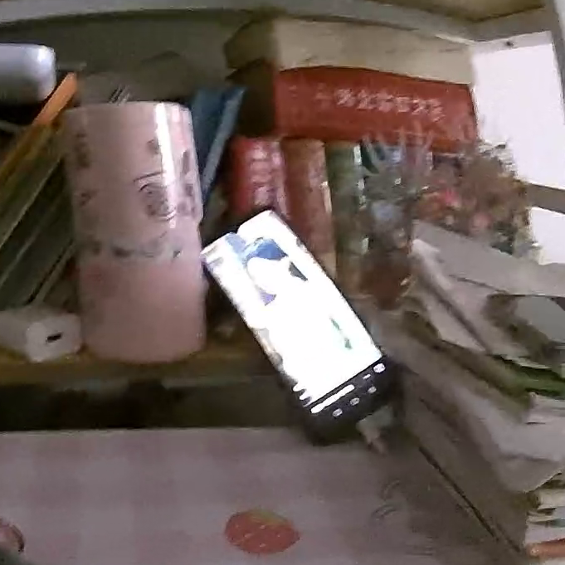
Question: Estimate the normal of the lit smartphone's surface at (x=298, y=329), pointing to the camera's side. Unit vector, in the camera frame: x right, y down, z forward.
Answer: x=0.01, y=-0.48, z=-0.88

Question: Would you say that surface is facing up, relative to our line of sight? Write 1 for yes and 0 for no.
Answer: 1

